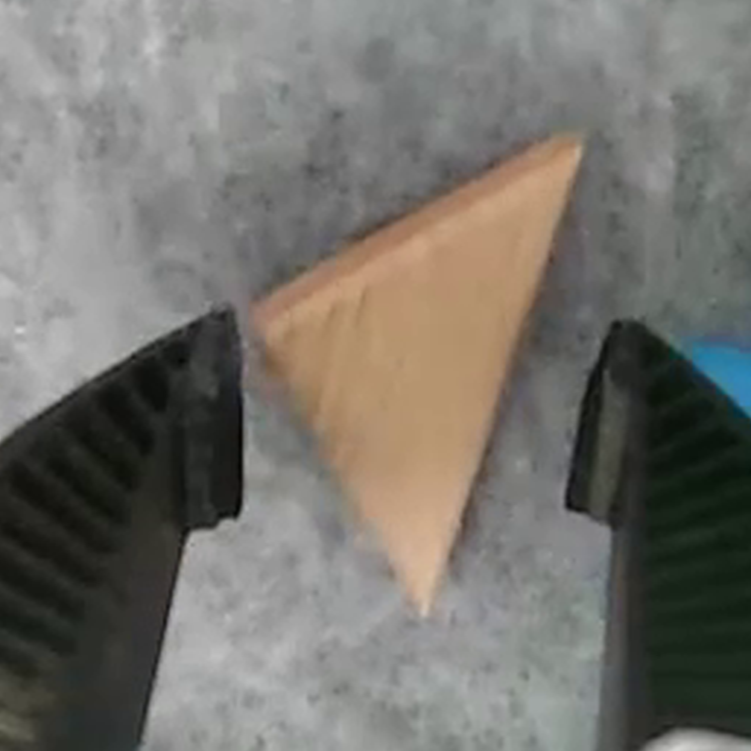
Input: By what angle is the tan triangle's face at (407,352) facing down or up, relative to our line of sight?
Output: 26 degrees down
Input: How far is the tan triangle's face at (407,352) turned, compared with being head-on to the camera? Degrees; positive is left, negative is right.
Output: -8
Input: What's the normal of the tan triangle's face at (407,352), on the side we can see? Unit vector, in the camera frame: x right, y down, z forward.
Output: [0.10, 0.45, -0.89]
